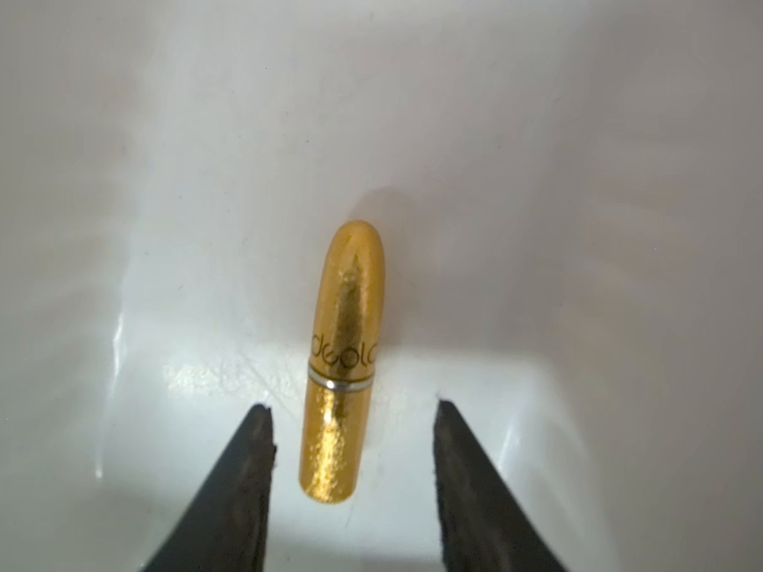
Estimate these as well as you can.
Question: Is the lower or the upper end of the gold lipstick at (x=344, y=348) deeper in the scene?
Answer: the lower end

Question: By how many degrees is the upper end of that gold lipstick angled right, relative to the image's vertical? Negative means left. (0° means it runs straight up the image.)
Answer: 6

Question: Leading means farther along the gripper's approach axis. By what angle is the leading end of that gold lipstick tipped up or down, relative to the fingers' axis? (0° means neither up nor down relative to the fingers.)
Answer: up by 65 degrees

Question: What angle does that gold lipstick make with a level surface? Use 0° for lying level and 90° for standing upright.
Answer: 4 degrees

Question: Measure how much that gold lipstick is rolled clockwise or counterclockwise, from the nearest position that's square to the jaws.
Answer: clockwise by 7 degrees

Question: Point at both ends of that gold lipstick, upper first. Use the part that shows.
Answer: (x=357, y=220) and (x=327, y=503)

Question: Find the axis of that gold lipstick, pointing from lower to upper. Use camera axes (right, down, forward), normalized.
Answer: (0.12, -0.97, -0.23)

